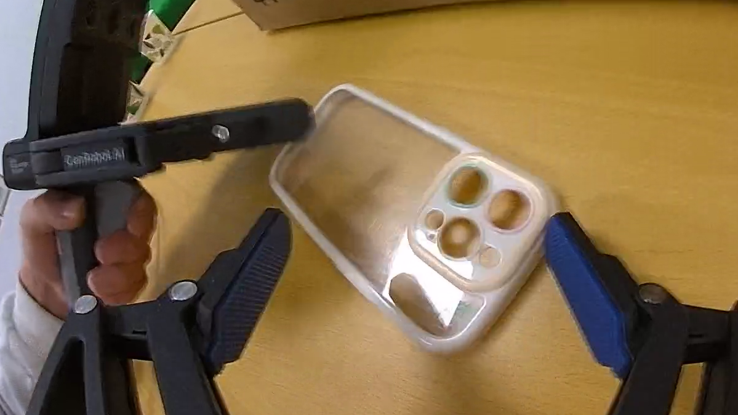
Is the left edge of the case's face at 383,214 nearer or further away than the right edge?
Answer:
further away
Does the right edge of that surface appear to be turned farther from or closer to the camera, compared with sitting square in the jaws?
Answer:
closer
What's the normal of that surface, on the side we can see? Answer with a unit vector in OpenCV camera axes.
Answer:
x=-0.55, y=-0.35, z=-0.76
